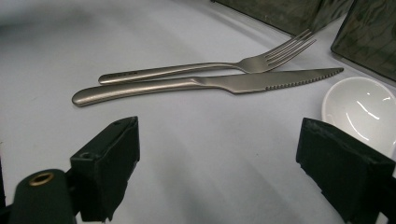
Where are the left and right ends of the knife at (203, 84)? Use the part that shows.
(71, 93) and (343, 75)

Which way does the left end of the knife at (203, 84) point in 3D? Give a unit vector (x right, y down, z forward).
[-1.00, 0.06, 0.07]

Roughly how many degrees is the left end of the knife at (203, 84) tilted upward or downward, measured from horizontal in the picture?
Down by 4°.

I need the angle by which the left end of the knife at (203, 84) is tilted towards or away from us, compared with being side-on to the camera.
Away by 3°.

